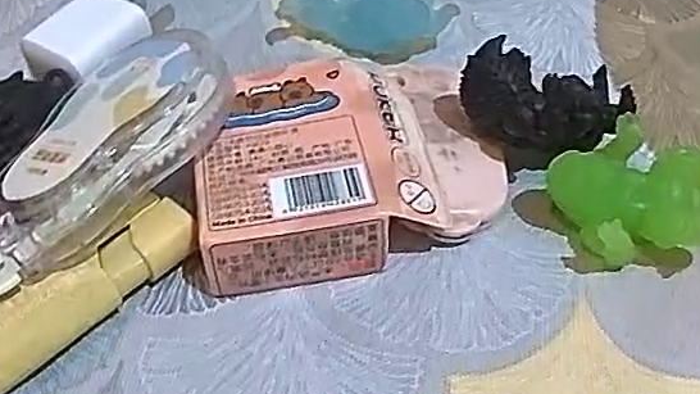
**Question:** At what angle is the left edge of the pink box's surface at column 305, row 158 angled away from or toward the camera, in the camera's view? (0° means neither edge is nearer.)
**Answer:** 5 degrees away from the camera.

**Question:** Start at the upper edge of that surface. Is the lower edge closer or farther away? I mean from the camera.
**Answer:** Closer.

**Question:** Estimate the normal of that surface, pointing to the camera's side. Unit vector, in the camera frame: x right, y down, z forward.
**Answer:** x=-0.02, y=-0.67, z=-0.74

